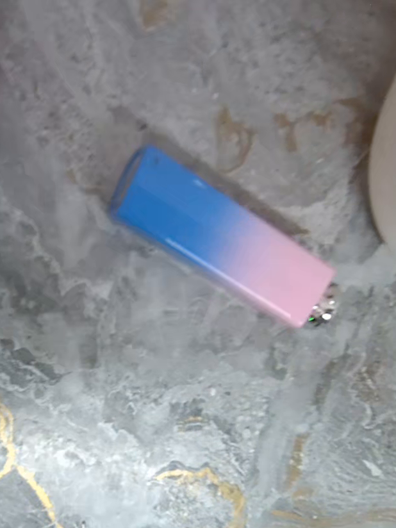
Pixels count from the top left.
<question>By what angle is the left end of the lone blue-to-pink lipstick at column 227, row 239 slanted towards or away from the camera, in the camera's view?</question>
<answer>towards the camera by 25 degrees</answer>
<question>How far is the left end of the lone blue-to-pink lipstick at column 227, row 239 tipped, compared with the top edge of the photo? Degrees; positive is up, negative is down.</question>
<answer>34</answer>
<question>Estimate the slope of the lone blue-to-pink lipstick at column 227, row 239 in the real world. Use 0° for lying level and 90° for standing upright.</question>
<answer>0 degrees</answer>
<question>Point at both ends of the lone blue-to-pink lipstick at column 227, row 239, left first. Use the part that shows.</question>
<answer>column 123, row 171 and column 334, row 311</answer>
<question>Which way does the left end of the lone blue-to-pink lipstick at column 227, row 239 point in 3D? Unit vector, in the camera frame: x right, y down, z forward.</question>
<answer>[-0.80, -0.48, -0.37]</answer>
